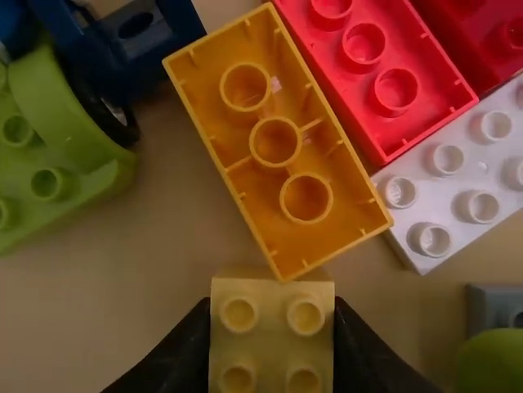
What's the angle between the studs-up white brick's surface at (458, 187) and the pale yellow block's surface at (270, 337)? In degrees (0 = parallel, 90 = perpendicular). 4 deg
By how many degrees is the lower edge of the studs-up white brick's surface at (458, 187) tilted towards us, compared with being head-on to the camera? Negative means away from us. 3
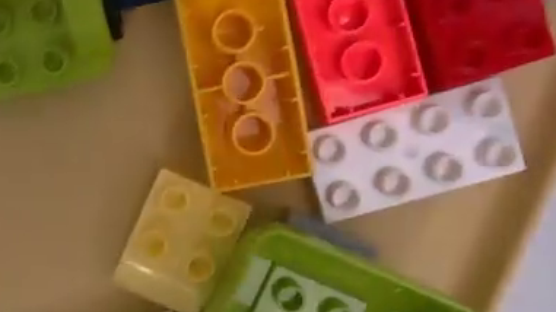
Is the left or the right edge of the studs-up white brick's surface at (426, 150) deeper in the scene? right
